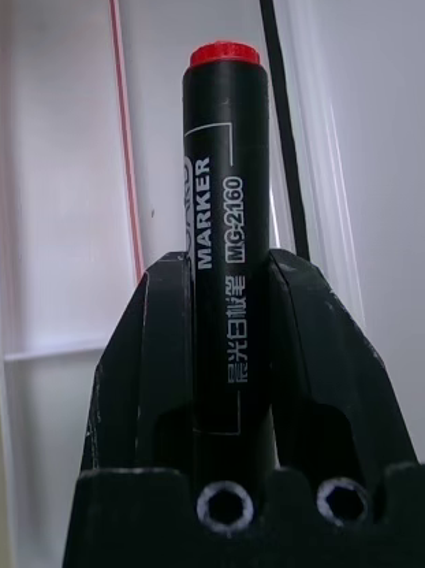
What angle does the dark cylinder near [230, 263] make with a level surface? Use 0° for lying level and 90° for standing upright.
5 degrees.
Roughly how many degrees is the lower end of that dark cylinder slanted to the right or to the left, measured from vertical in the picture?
Left by 1 degree.
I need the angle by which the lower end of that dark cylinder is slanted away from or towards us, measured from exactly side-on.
Towards by 3 degrees.
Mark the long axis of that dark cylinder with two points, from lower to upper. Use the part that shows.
[227, 492] and [232, 42]
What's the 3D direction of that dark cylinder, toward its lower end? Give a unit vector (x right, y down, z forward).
(-0.01, 1.00, 0.00)
